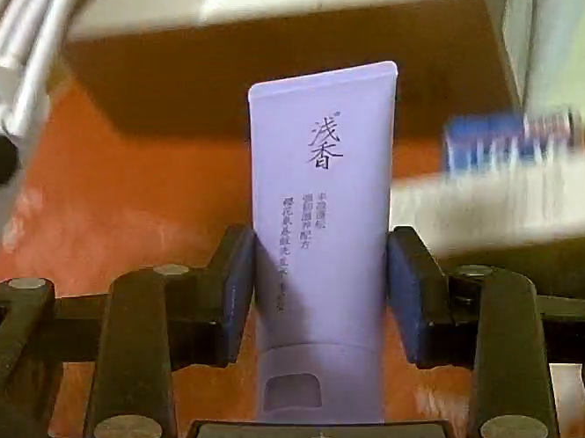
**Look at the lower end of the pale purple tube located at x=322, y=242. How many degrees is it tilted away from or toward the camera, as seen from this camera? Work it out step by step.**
Ends: lower x=319, y=425; upper x=324, y=59
Axis, upper to lower (right, down, forward): (-0.02, 0.99, -0.10)
Result: Toward the camera by 4 degrees

